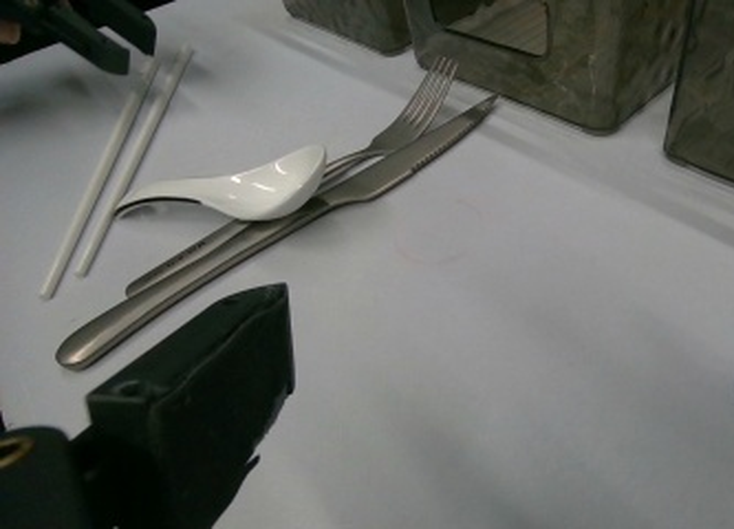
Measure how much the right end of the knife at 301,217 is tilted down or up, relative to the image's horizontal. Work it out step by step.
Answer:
Ends: right 501,109; left 50,354
Result: Up by 29 degrees.
